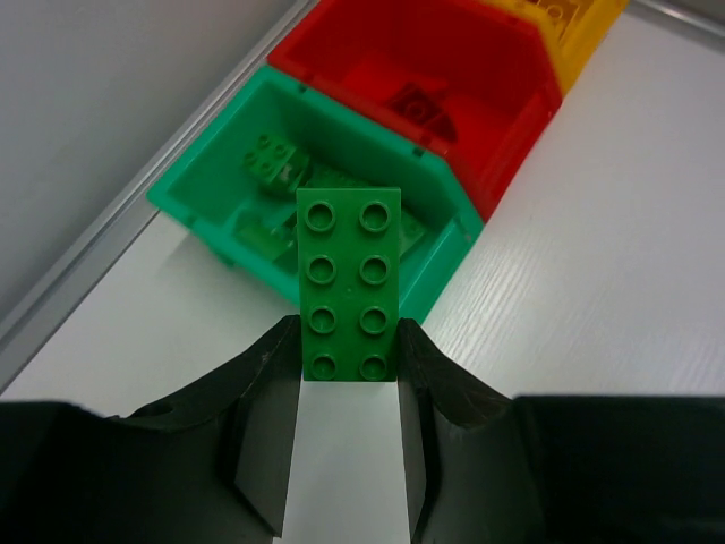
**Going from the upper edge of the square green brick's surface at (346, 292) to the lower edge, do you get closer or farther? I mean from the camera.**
farther

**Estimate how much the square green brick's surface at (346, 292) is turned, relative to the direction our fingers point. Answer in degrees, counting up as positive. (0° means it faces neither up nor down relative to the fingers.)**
42

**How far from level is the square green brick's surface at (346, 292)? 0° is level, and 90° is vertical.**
26°

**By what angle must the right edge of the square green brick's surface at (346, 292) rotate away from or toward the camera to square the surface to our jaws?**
0°

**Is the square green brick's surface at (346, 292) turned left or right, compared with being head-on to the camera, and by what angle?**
left by 2°

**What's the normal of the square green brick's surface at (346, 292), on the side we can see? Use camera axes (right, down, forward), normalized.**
x=-0.01, y=0.13, z=-0.99

